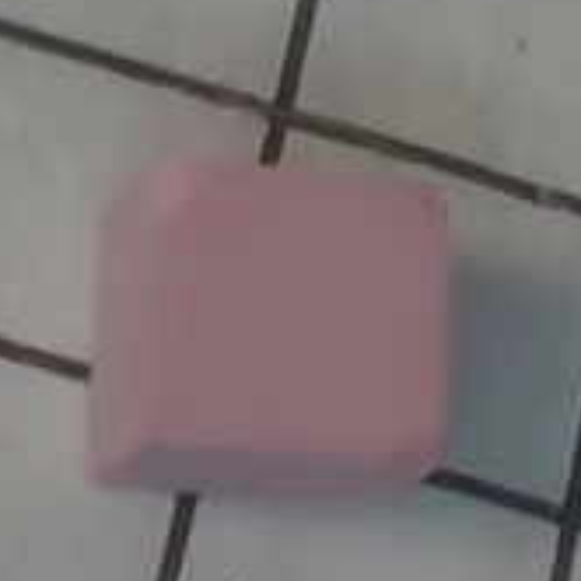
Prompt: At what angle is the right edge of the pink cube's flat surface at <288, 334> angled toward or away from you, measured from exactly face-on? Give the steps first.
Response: Normal (right, down, forward): [0.24, -0.19, -0.95]
Result: 14 deg away from me

